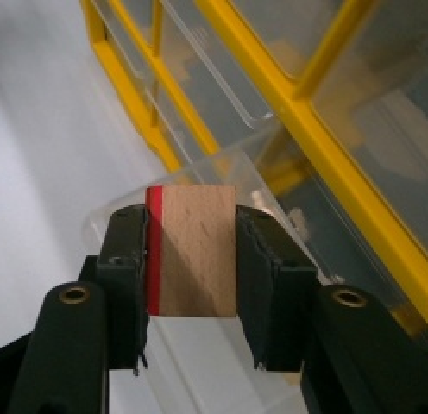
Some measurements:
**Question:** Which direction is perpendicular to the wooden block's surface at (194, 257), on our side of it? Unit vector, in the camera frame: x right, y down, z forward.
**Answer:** x=0.14, y=-0.16, z=-0.98

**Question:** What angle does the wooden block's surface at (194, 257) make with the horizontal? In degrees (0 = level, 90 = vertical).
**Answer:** 11 degrees

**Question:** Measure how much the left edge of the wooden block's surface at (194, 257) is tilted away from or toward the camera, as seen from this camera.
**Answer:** toward the camera by 5 degrees

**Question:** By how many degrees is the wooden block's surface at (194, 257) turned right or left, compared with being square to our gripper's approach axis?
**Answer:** left by 2 degrees

